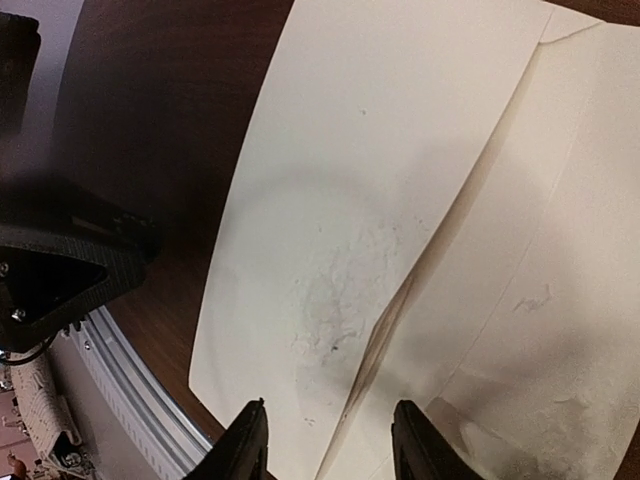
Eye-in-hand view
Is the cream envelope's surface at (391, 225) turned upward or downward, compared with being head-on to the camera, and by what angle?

3 degrees downward

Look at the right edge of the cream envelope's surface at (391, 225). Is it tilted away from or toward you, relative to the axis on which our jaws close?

toward me

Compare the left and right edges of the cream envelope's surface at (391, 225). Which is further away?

the left edge

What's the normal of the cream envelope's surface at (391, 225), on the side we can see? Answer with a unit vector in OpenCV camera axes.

(-0.55, 0.08, -0.83)

